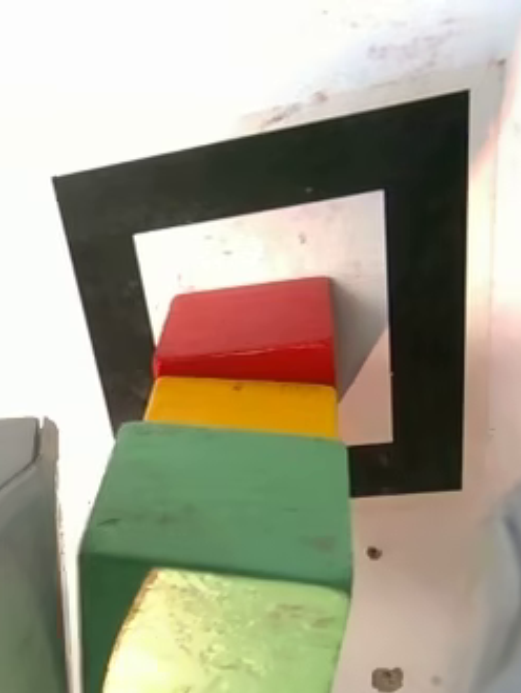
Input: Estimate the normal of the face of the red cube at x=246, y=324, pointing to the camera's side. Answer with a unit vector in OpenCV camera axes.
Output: x=-0.11, y=-0.90, z=-0.43
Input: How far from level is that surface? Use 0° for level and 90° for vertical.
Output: 88 degrees
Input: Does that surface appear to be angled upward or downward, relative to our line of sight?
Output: upward
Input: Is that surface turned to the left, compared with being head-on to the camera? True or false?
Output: true
